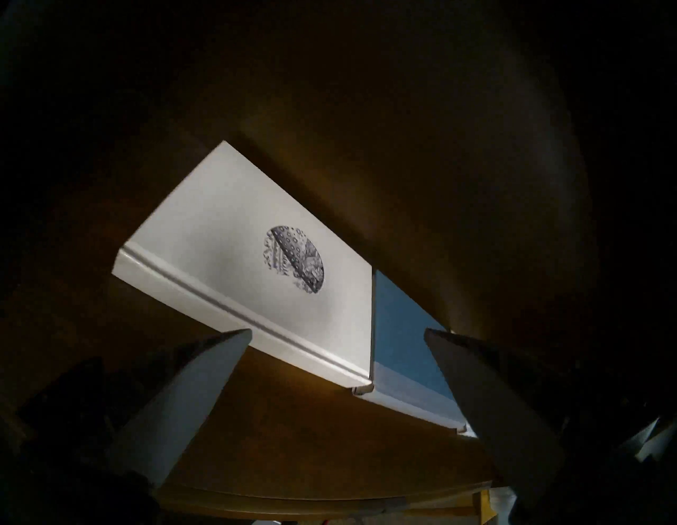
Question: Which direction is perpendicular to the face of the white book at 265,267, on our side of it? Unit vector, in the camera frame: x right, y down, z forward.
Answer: [0.72, -0.40, -0.56]

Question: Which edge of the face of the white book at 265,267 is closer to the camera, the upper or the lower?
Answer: the lower edge

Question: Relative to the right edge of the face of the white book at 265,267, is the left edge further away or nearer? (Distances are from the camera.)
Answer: nearer

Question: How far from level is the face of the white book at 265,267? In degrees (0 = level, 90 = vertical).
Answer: 0 degrees

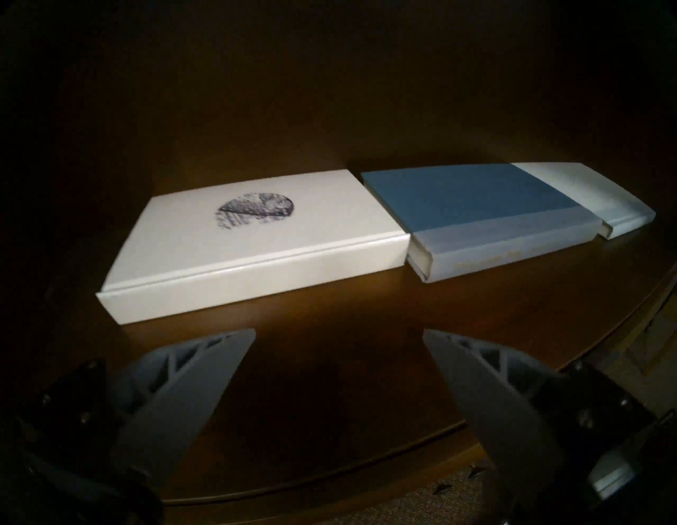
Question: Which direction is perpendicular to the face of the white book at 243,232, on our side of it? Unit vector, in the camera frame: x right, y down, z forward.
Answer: [0.01, -0.76, -0.65]

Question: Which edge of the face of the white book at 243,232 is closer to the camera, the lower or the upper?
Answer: the lower edge

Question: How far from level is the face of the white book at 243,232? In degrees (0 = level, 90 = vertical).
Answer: 1 degree

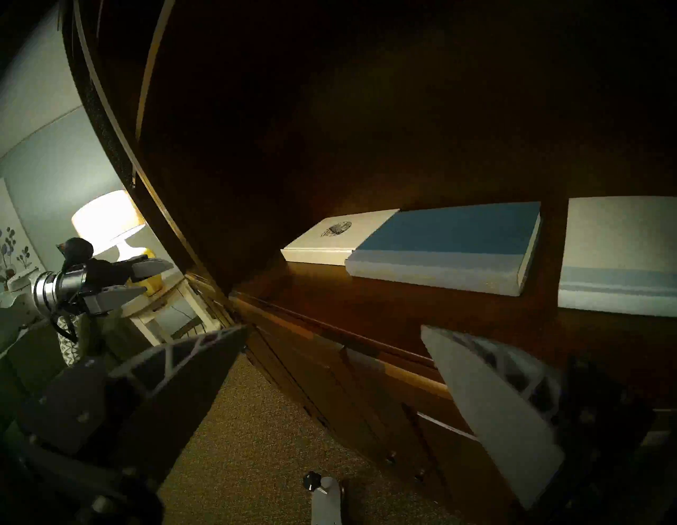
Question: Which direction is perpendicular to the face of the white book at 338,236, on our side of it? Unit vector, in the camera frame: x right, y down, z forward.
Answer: [-0.40, -0.82, -0.41]

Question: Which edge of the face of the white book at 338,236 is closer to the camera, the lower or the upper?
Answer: the lower edge

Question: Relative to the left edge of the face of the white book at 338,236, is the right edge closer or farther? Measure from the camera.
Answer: closer

